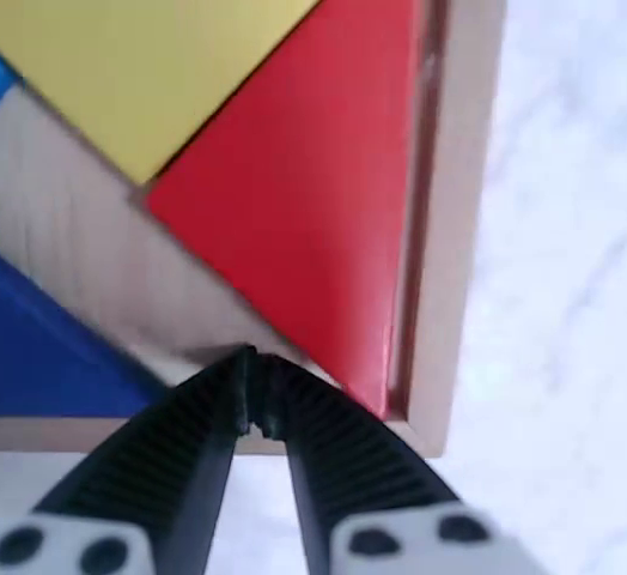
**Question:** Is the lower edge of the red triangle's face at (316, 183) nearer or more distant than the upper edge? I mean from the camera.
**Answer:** More distant

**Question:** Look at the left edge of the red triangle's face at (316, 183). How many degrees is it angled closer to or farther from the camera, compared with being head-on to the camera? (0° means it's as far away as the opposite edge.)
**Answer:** Closer to the camera by 1 deg

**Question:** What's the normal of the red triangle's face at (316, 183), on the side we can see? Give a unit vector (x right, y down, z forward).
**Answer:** [0.01, 0.36, -0.93]

